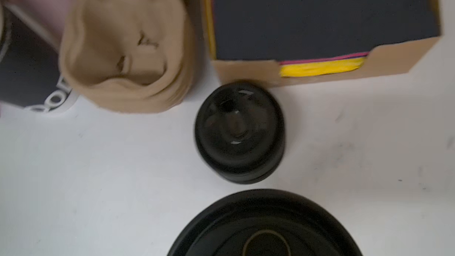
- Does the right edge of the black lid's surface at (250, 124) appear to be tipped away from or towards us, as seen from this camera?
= Towards us
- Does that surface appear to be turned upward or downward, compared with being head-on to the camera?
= Upward
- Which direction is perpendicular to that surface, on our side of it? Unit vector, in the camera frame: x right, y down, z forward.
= [-0.24, -0.37, -0.90]
